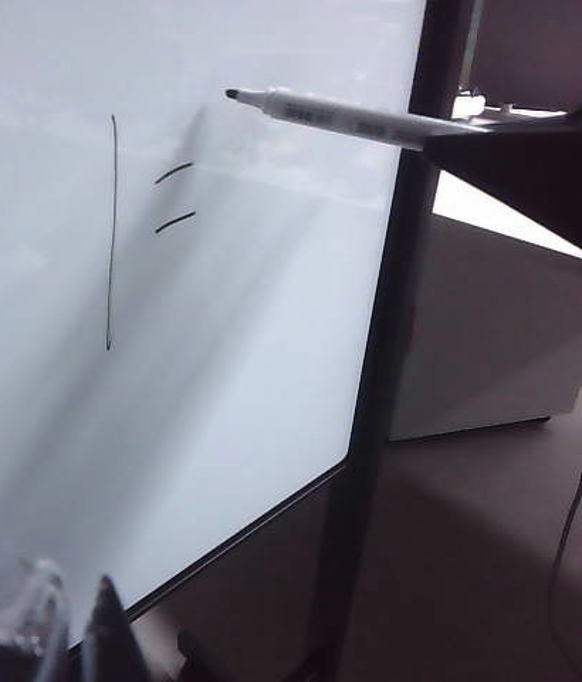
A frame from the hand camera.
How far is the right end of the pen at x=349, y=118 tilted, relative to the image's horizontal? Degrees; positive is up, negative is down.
-11

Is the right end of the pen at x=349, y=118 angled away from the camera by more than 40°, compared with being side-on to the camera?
no

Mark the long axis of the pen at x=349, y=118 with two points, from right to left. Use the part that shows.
x=483, y=143 and x=225, y=95

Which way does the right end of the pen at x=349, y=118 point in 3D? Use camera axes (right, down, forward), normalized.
x=0.84, y=0.37, z=-0.40

